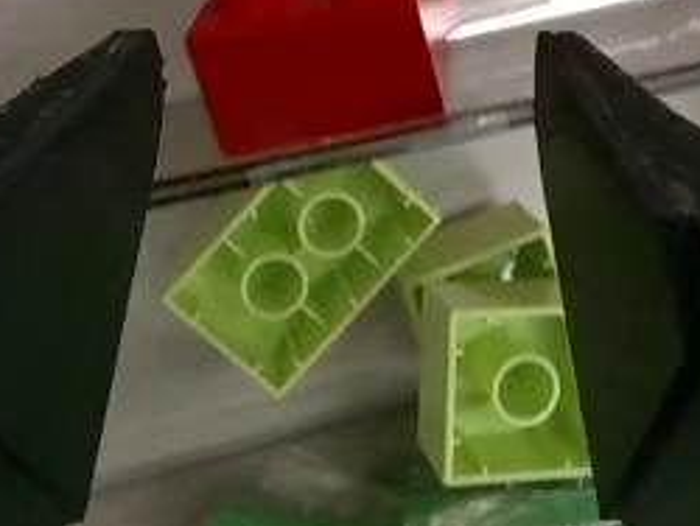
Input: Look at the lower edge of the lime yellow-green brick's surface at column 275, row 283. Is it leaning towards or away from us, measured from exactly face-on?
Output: Away.
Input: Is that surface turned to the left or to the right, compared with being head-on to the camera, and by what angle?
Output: Right by 8 degrees.
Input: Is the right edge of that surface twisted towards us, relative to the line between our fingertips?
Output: No.
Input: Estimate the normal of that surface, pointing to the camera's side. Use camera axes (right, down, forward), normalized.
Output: [0.20, 0.32, -0.92]
